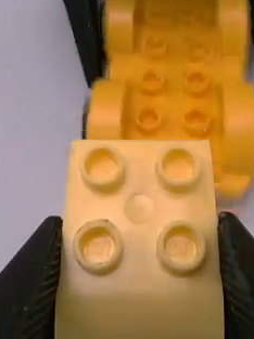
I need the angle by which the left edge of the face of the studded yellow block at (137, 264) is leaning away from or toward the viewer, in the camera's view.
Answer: away by 2°
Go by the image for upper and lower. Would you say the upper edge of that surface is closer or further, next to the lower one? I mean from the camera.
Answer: further
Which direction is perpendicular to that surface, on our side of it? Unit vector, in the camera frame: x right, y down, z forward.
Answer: (-0.06, -0.36, -0.93)
